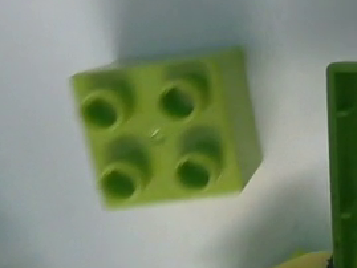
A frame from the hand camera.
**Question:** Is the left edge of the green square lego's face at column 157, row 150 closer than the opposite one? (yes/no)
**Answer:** no

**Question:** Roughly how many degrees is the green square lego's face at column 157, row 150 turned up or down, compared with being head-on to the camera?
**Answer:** 16 deg down

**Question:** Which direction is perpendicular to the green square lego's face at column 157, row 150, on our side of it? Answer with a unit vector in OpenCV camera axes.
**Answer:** [-0.33, 0.23, -0.91]

